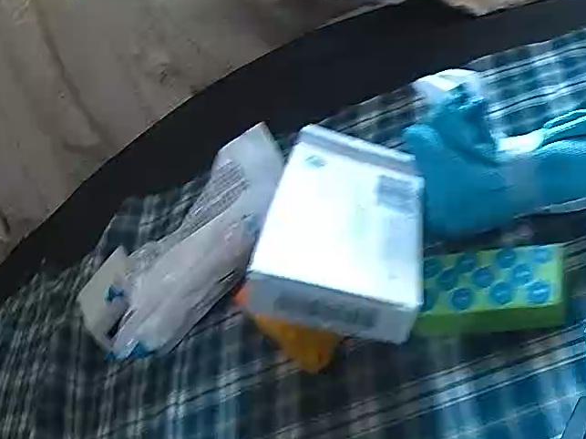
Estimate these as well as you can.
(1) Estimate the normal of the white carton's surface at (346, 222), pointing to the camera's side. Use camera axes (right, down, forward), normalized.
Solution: [0.15, -0.75, -0.64]
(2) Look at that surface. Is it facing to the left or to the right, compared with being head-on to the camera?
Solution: Right.
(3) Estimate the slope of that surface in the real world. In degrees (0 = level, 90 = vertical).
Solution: 40°.
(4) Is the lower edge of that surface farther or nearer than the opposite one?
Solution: Nearer.
